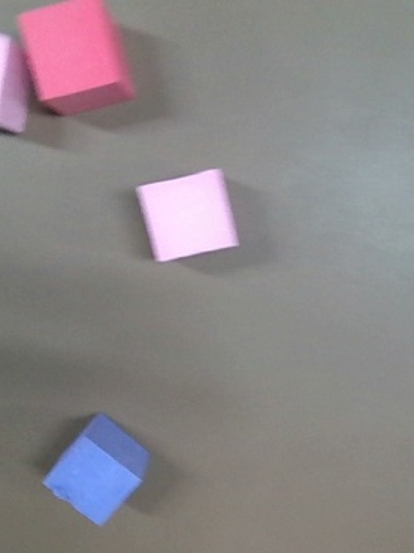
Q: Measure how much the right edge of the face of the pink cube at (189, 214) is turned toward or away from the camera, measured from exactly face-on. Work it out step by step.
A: Normal (right, down, forward): (-0.06, 0.08, -1.00)
Result: toward by 5°
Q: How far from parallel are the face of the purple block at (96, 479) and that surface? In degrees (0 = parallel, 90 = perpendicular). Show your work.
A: Normal (right, down, forward): (-0.02, 0.09, -1.00)
Other normal: (-0.06, 0.08, -1.00)
Result: 2°
